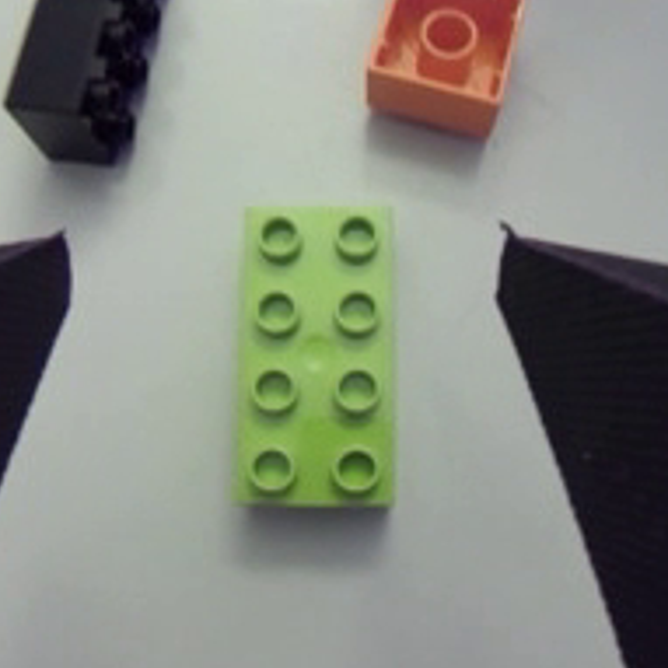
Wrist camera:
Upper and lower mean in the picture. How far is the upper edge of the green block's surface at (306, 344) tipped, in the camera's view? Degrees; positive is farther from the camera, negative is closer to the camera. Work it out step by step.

Normal (right, down, forward): [-0.01, -0.15, -0.99]
Result: 8

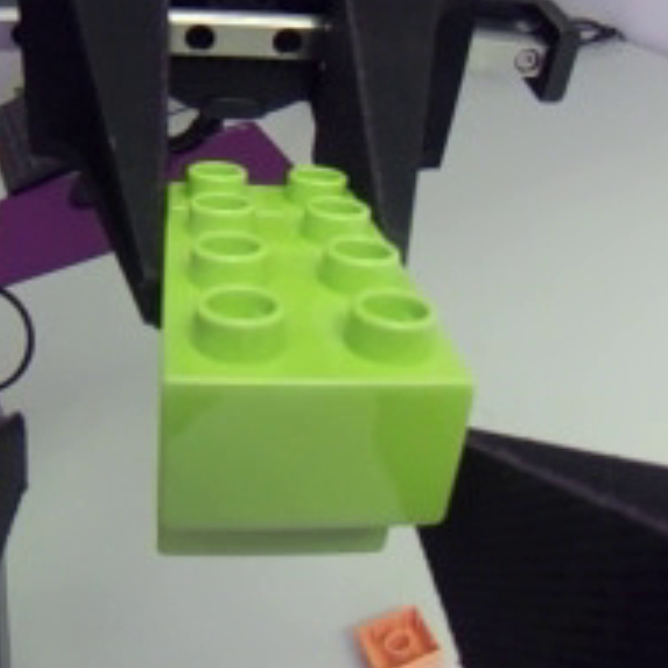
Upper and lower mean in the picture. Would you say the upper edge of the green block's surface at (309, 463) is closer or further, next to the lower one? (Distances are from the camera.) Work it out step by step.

Normal (right, down, forward): [0.16, 0.47, -0.87]
Result: Closer.

